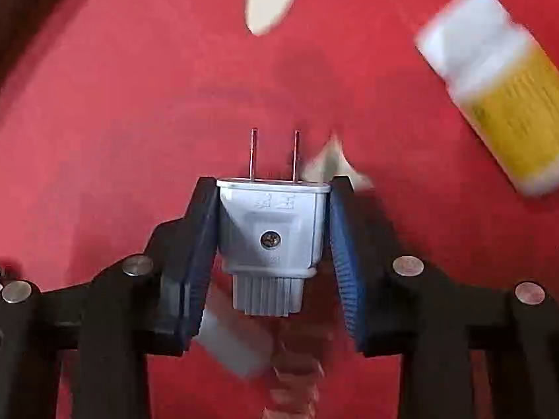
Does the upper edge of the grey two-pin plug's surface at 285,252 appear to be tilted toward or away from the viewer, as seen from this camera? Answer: toward
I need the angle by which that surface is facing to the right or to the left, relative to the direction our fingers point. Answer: left by 3°
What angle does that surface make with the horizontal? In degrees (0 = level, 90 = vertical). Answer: 7°
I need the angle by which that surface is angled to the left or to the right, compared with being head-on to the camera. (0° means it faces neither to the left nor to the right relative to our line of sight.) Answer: left by 1°
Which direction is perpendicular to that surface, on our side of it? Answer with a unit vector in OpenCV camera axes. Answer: (-0.03, 0.23, -0.97)
